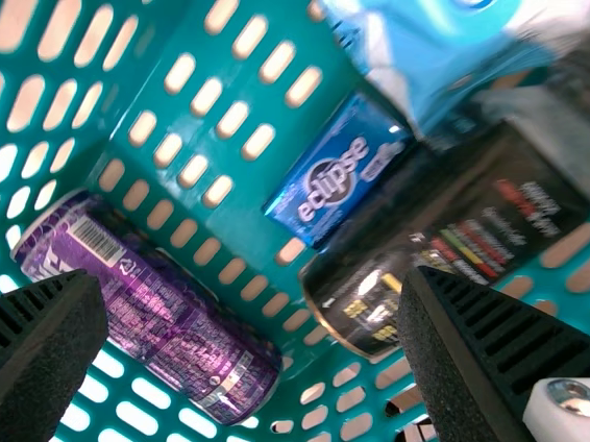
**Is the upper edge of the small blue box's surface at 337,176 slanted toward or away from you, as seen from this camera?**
toward

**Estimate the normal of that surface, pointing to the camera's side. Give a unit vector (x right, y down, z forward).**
[-0.10, 0.33, -0.94]

